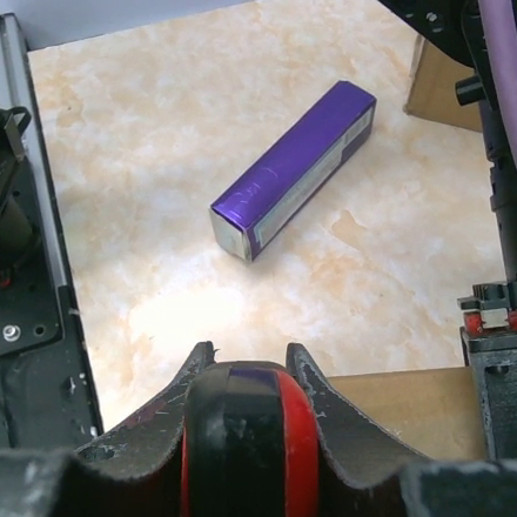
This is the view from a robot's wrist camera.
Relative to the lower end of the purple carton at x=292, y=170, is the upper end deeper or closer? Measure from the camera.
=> Deeper.
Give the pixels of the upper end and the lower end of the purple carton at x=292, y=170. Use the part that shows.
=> x=368, y=91 and x=220, y=245
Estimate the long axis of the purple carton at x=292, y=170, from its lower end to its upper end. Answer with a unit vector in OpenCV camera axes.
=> x=0.63, y=-0.69, z=0.36
